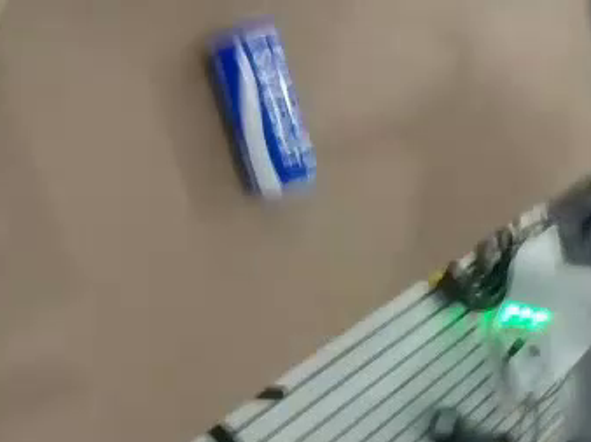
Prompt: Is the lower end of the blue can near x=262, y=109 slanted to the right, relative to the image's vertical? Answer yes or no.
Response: yes

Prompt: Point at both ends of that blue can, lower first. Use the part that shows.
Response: x=289, y=193 and x=237, y=27

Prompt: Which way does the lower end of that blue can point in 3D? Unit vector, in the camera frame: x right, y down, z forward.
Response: [0.31, 0.93, 0.19]

